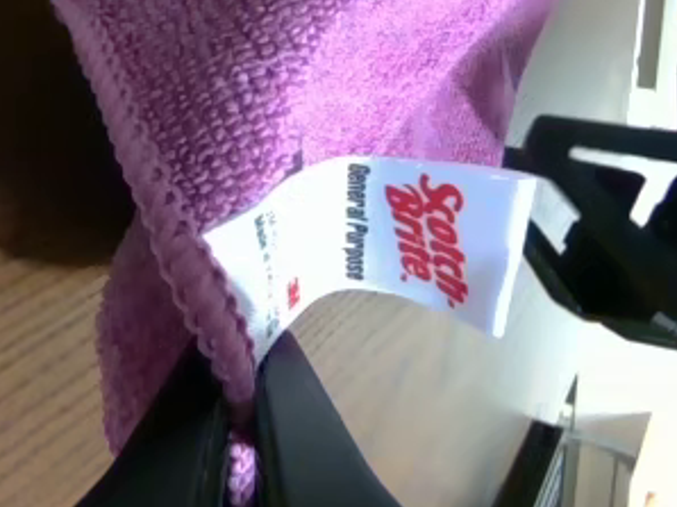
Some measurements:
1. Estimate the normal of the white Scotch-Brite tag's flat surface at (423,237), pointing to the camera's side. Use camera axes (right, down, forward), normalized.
x=-0.14, y=0.65, z=-0.75
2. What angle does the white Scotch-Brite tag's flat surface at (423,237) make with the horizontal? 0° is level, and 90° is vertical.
70 deg
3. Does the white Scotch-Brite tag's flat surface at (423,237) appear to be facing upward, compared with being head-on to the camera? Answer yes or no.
no
